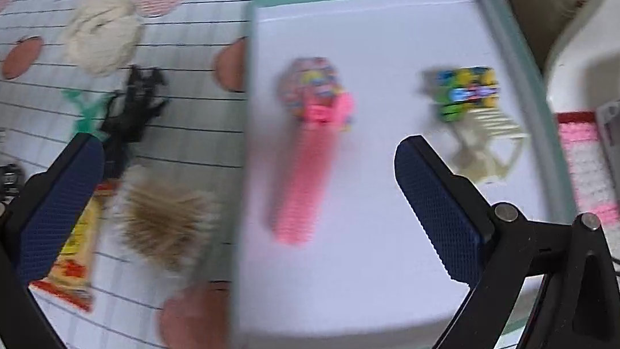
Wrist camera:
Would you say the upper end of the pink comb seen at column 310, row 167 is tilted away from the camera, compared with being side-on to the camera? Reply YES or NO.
YES
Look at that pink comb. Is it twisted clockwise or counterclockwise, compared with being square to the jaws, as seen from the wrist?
Clockwise
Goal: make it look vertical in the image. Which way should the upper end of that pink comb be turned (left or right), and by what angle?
Turn it left by 14°
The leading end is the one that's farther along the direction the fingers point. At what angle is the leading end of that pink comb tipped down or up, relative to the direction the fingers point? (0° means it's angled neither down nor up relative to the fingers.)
Up by 46°
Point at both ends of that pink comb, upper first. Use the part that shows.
column 328, row 88 and column 288, row 244
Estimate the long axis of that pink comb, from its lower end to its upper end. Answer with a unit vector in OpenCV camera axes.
[0.23, -0.96, 0.15]
